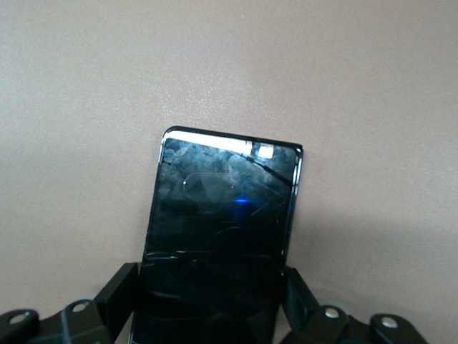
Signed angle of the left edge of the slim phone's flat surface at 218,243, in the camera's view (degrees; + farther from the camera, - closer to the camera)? 4
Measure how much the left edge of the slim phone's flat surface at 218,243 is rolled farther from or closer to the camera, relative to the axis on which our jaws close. Farther by 2 degrees.
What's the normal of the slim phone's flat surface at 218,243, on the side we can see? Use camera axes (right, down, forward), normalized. [-0.04, -0.03, -1.00]
